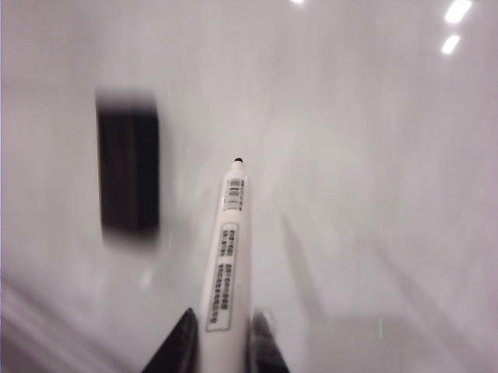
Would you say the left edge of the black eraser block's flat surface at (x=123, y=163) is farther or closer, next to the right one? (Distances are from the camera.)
farther
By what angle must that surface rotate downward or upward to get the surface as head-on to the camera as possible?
turn it 7° upward
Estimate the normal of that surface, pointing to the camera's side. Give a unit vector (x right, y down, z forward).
(-0.45, 0.14, -0.88)
